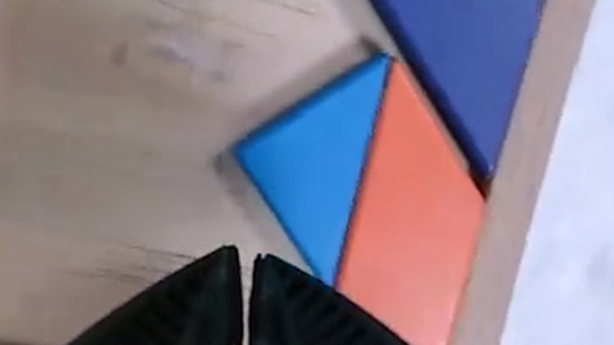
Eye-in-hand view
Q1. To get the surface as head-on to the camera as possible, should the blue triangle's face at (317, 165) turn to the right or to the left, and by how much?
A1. Turn it 2 deg left.

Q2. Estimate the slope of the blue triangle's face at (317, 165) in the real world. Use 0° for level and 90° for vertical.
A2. 2 deg.

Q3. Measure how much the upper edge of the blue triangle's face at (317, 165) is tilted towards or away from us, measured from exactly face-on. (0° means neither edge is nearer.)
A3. 6 deg towards.

